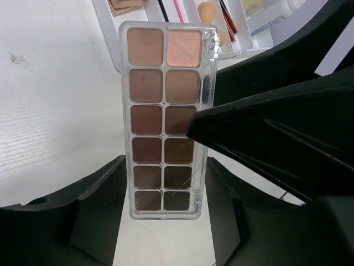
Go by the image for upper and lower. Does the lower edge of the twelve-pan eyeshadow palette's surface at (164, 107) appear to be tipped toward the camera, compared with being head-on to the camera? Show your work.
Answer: Normal (right, down, forward): (0.05, 0.36, -0.93)
Result: Nope.
